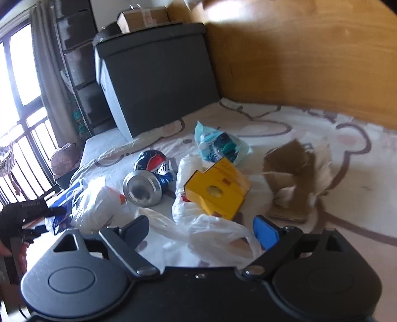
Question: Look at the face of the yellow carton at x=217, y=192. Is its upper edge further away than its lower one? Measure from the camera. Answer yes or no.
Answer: yes

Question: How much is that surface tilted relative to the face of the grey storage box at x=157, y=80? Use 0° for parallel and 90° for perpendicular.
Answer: 52°

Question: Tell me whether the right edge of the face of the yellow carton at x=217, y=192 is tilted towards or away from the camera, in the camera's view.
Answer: away

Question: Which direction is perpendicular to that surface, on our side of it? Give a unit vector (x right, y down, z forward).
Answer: (0.29, -0.57, -0.77)

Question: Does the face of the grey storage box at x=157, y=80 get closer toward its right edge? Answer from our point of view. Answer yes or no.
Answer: no

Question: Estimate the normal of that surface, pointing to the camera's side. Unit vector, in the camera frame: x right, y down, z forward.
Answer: (0.50, 0.29, -0.82)

